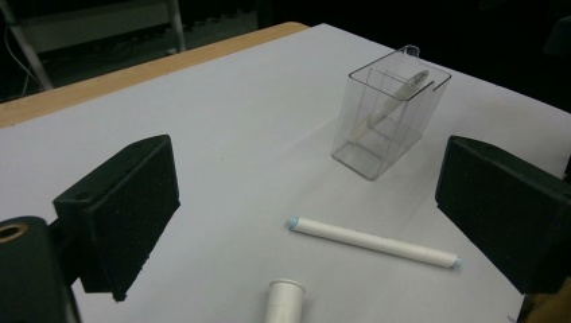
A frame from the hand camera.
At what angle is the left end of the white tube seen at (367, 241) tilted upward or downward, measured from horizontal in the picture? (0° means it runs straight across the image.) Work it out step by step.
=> Ends: left (288, 222); right (461, 263)
Result: Upward by 13°.
